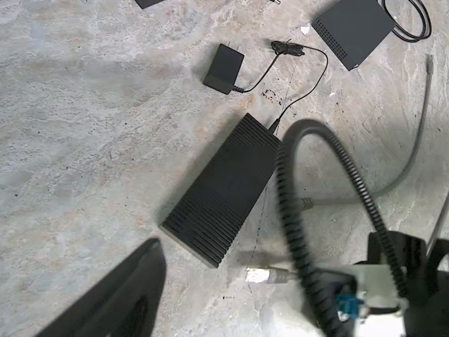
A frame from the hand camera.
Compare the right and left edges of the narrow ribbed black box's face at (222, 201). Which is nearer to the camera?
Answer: left
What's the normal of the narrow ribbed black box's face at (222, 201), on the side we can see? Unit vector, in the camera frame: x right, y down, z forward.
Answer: x=0.26, y=-0.19, z=-0.95
